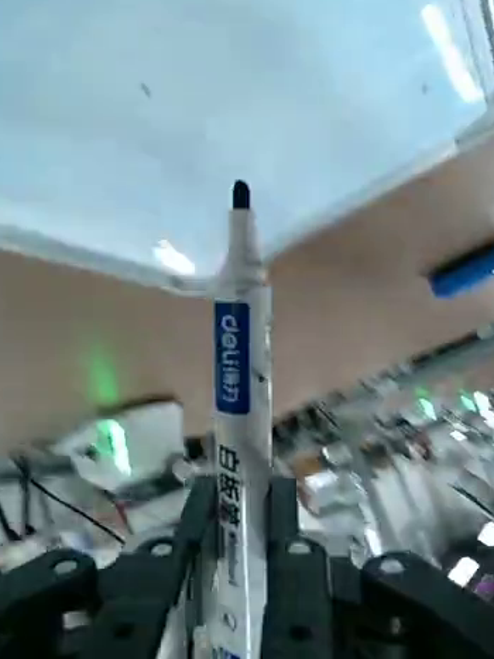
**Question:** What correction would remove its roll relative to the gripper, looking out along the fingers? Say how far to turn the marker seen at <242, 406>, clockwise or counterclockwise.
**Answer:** 0 deg

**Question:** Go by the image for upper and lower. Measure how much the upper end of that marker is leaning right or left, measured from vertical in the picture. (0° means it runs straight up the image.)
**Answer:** 0 deg

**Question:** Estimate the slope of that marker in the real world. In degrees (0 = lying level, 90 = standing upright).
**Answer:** 65 deg

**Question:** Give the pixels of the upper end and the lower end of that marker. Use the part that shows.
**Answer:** <242, 181> and <243, 658>

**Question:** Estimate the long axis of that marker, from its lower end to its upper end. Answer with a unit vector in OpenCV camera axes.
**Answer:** (0.00, -1.00, 0.01)

